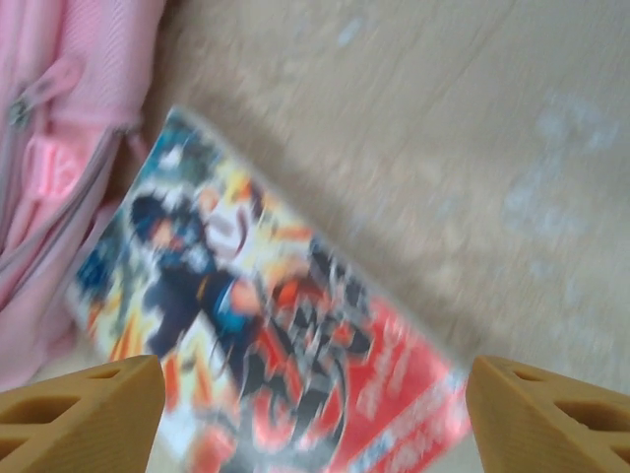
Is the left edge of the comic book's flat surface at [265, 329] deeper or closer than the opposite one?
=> Deeper.
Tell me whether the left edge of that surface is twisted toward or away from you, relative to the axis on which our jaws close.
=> Away.
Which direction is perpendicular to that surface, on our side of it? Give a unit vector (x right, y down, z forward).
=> (-0.38, 0.00, -0.93)
